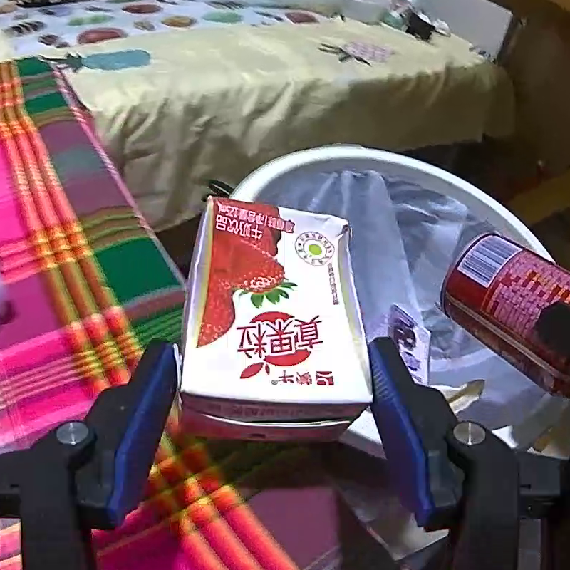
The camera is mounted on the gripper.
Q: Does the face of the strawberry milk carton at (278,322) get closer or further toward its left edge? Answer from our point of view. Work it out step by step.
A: Normal (right, down, forward): (0.22, -0.60, -0.77)
Result: Closer
